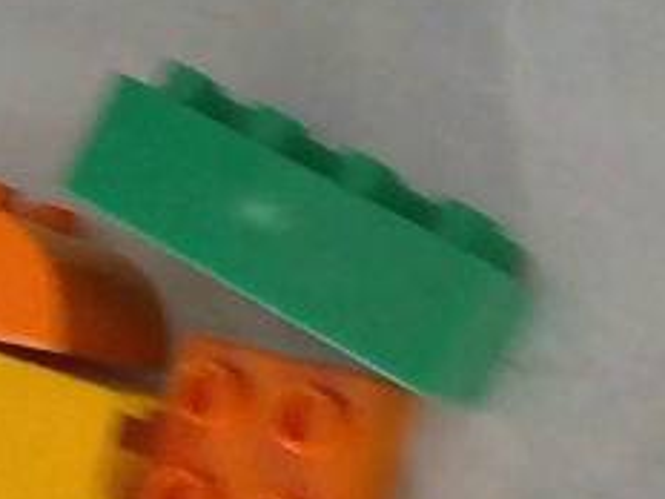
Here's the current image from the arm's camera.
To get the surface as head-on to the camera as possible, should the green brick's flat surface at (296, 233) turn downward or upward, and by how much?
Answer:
Turn it down by 14 deg.
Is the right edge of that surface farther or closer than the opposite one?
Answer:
Closer.
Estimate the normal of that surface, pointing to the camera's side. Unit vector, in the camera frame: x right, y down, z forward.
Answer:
(-0.39, -0.20, -0.90)
